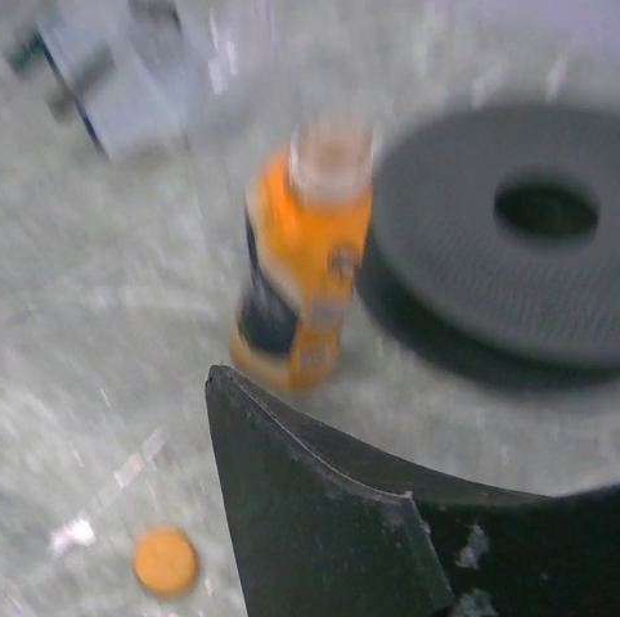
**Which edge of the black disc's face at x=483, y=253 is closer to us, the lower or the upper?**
The lower edge.

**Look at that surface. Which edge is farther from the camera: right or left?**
The right edge.

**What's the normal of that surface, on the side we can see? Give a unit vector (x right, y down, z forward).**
x=0.13, y=-0.47, z=-0.87

